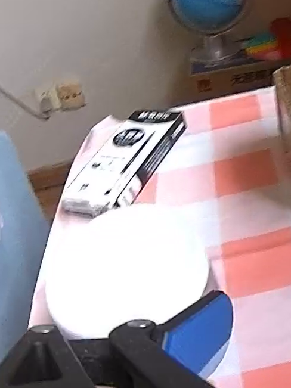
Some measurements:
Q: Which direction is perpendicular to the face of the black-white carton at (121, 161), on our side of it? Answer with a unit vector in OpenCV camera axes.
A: [-0.27, -0.77, -0.58]
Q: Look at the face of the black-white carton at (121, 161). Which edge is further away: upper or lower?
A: Upper
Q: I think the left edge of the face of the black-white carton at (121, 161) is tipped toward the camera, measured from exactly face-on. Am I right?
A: No
